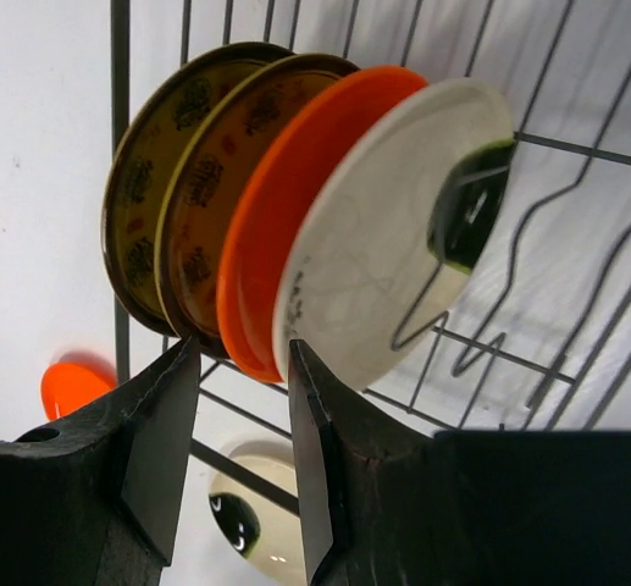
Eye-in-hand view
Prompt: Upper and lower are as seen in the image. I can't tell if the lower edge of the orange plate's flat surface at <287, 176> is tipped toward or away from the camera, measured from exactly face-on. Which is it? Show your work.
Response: Normal (right, down, forward): x=0.69, y=0.40, z=-0.61
Result: Away from the camera.

